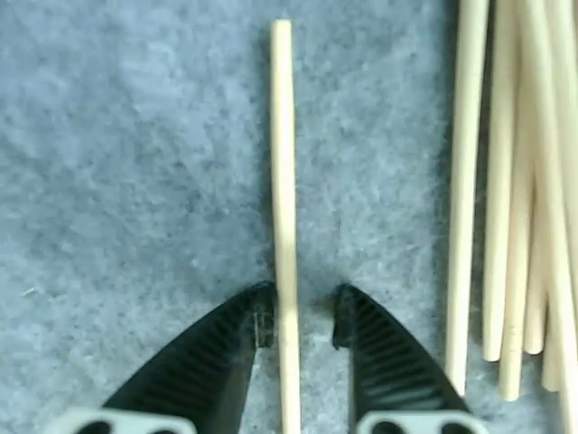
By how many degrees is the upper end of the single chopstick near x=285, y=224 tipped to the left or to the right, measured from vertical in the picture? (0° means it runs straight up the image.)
left by 2 degrees
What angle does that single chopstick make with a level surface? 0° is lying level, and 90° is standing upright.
0 degrees
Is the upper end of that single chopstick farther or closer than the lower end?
closer
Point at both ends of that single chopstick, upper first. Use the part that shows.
x=278, y=19 and x=291, y=433
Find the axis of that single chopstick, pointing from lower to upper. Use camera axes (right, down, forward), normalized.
[-0.03, -0.95, -0.31]
